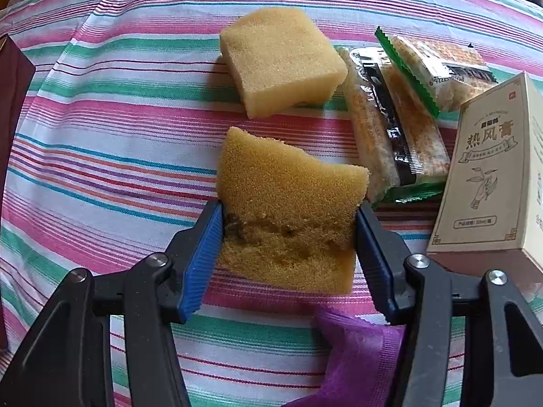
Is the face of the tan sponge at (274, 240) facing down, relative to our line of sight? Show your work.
Normal (right, down, forward): x=-0.16, y=0.12, z=-0.98
Result: Yep.
